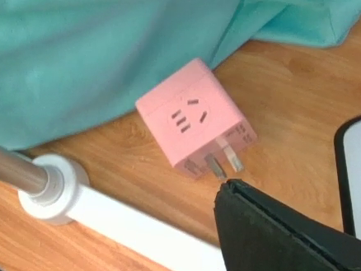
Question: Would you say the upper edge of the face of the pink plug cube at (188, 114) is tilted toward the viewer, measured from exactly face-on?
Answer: No.

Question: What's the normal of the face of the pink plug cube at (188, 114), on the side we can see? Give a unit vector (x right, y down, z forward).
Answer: (-0.28, -0.25, -0.93)

